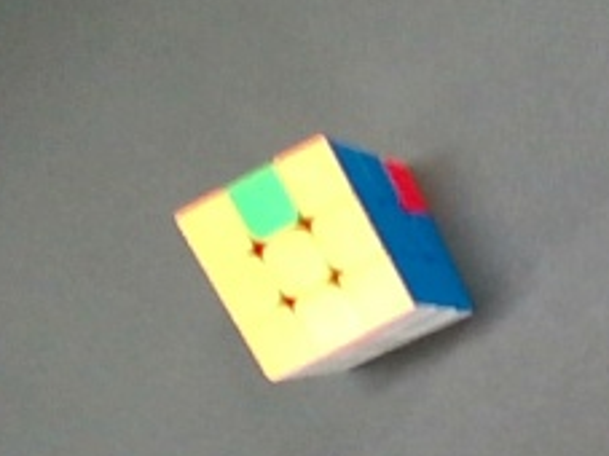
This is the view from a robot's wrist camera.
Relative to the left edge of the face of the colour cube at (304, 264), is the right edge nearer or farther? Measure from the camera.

Nearer

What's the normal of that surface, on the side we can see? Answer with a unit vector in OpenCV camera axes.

x=-0.43, y=-0.07, z=-0.90

